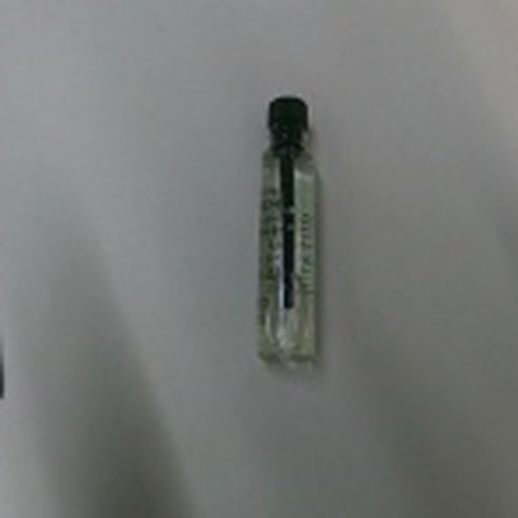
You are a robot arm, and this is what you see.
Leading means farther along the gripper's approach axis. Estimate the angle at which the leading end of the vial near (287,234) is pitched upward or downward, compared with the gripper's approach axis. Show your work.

Ends: upper (288,99); lower (286,369)
Axis, lower to upper (right, down, forward): (0.02, -0.97, 0.25)
Fingers: (-0.02, -0.35, 0.94)
Result: up by 55 degrees

